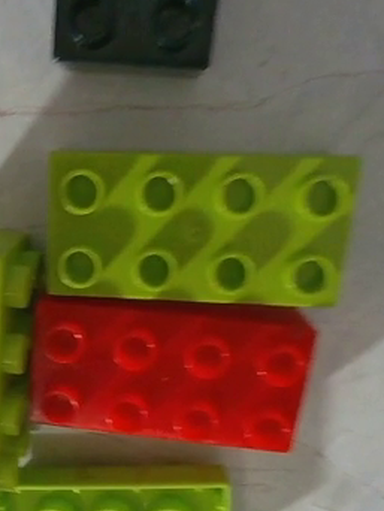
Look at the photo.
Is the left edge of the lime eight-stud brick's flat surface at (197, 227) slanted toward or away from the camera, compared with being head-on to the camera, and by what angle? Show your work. Normal (right, down, forward): x=0.09, y=0.13, z=-0.99
Result: toward the camera by 6 degrees
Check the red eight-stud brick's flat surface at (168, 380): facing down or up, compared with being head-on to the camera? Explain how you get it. Normal (right, down, forward): x=0.09, y=0.13, z=-0.99
Result: down
